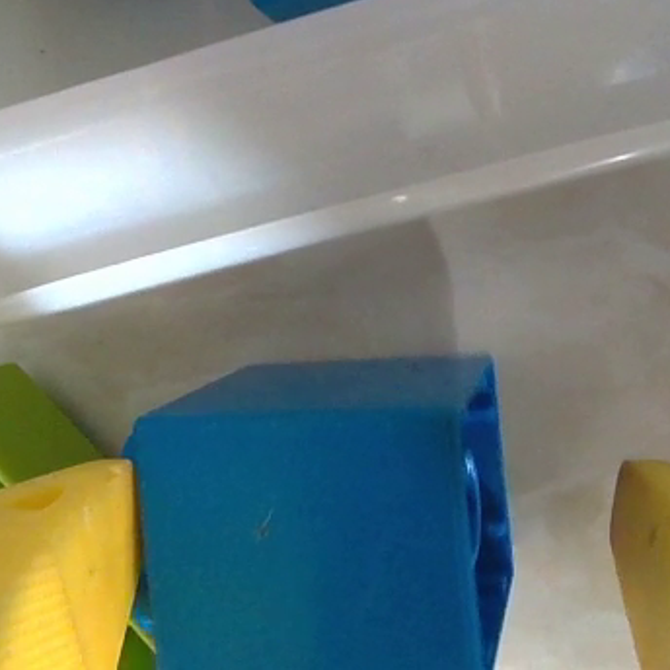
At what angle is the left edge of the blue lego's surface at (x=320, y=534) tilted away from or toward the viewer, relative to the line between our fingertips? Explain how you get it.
Normal (right, down, forward): [-0.30, 0.18, -0.94]
Line between the fingertips: [1.00, 0.00, -0.05]
Result: 15 deg away.
